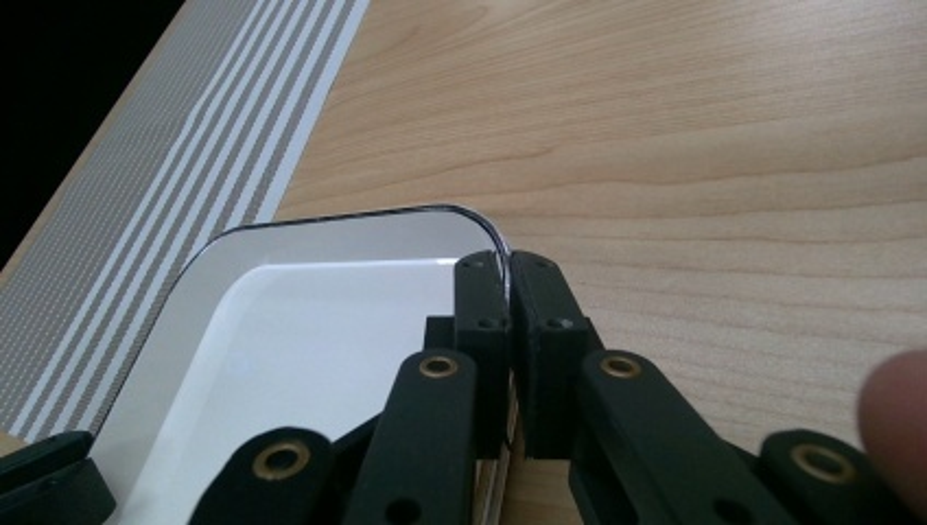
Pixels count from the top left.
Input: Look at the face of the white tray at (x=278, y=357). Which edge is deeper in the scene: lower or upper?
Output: Upper
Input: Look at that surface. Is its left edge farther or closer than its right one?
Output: Farther
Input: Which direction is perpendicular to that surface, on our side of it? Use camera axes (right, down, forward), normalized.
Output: x=-0.41, y=-0.44, z=-0.80
